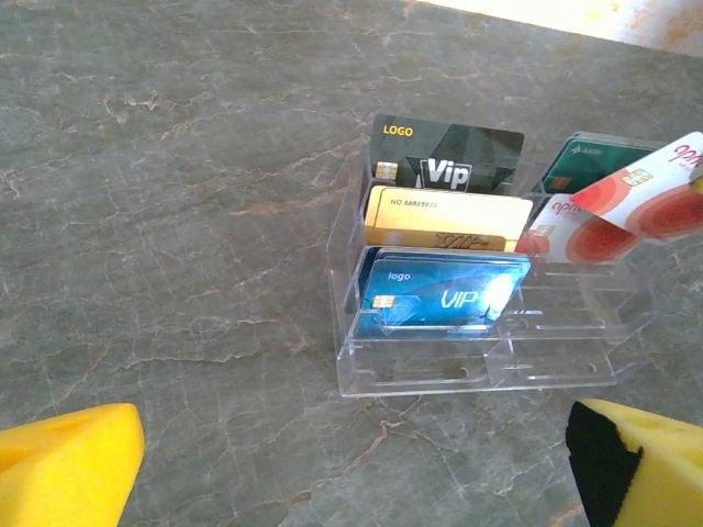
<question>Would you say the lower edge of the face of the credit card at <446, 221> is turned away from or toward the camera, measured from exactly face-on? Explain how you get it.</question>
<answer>Normal (right, down, forward): (0.21, 0.50, -0.84)
Result: Away.</answer>
